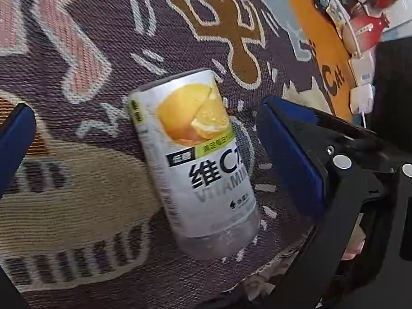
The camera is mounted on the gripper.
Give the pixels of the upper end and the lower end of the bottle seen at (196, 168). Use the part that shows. (164, 78) and (228, 255)
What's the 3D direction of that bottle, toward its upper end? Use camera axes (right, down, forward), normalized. [-0.34, -0.92, -0.19]
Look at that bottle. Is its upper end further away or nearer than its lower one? Nearer.
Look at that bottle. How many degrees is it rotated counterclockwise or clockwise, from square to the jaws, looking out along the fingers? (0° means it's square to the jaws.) 23° CCW.
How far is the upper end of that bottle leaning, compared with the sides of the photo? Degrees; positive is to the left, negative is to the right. 20
